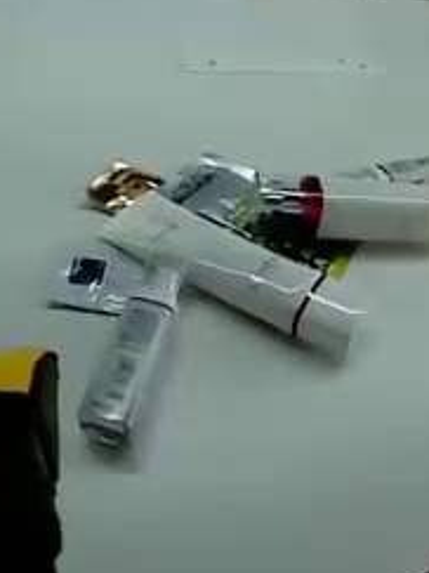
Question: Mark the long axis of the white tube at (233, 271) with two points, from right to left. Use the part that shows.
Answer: (353, 332) and (117, 203)

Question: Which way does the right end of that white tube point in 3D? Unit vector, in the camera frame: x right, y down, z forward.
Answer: (0.77, 0.44, -0.46)

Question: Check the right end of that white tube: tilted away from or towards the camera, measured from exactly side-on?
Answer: Towards.

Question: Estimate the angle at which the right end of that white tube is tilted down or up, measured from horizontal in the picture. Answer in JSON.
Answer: {"direction": "down", "degrees": 29}

